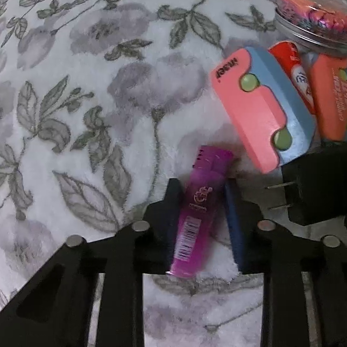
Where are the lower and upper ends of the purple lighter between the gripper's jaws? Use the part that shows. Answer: (183, 277) and (213, 146)
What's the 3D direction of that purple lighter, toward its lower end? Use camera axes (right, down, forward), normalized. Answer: (-0.23, 0.97, -0.01)
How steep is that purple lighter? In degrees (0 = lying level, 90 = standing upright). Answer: 1°
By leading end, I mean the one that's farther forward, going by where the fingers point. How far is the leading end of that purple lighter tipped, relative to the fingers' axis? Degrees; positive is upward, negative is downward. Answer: 61
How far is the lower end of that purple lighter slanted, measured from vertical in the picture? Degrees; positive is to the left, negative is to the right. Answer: 13
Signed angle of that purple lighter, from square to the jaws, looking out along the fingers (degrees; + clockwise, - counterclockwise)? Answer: 14
